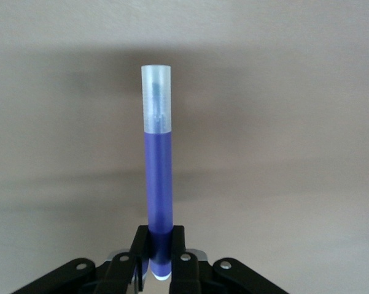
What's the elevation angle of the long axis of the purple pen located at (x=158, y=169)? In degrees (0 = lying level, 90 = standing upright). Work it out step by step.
Ends: upper (x=154, y=65); lower (x=163, y=280)
Axis, lower to upper (right, down, forward): [-0.01, -0.97, -0.23]
Up: [0.11, 0.44, -0.89]
Result: 13 degrees
